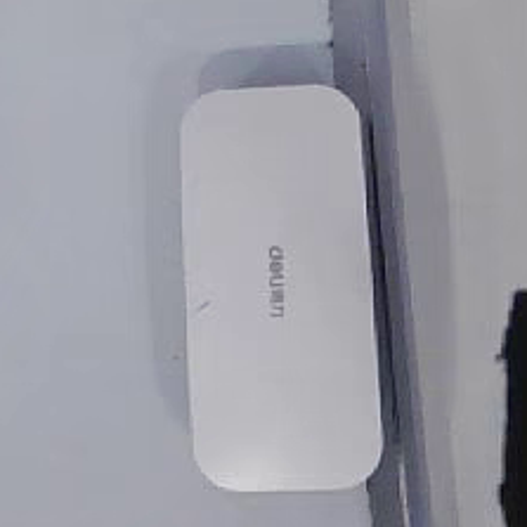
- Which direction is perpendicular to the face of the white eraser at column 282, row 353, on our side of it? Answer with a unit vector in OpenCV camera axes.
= (-0.06, -0.05, -1.00)
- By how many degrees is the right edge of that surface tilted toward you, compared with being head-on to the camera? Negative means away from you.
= 3
